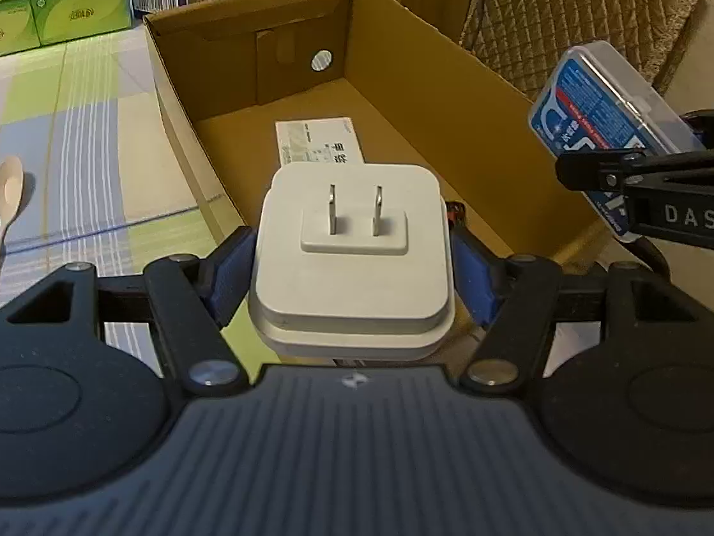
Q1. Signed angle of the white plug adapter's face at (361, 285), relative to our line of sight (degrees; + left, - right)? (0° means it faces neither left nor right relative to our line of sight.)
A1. -1

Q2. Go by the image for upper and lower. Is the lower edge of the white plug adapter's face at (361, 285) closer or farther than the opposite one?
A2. closer

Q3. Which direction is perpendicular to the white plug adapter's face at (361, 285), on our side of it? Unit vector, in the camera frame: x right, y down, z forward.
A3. x=0.00, y=-0.48, z=-0.88

